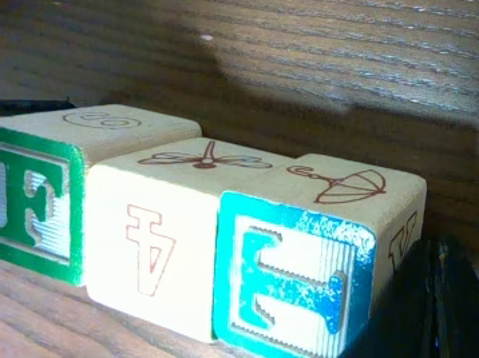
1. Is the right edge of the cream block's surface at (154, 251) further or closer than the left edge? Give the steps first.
Normal (right, down, forward): x=-0.60, y=0.24, z=-0.76
Result: Closer
